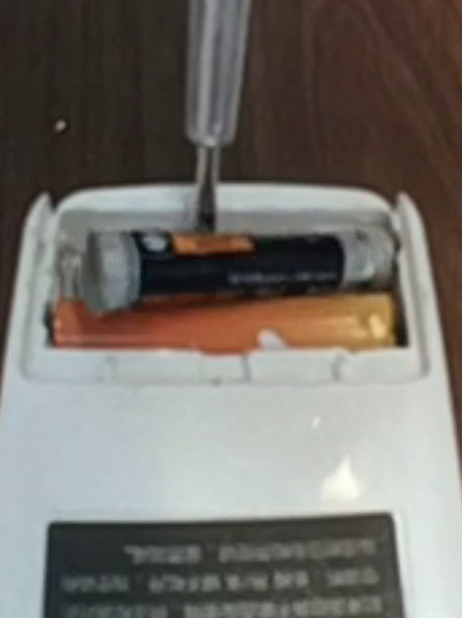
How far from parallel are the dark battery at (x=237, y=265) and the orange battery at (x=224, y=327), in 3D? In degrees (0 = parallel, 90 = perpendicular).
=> 2 deg.
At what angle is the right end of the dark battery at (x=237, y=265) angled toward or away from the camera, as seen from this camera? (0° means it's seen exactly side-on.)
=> 2 deg away.
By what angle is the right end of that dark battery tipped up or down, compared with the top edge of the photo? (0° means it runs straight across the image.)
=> 2 deg up.
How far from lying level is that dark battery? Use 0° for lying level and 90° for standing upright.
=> 12 deg.
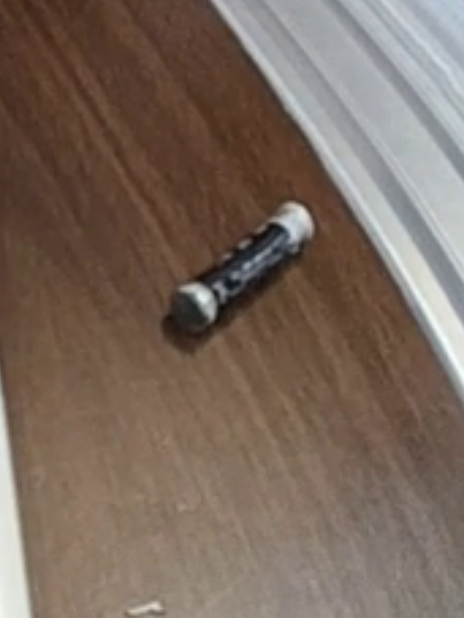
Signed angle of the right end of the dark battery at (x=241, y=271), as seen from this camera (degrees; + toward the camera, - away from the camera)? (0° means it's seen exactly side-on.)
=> -39
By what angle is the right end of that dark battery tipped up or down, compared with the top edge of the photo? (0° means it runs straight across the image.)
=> 38 deg up.
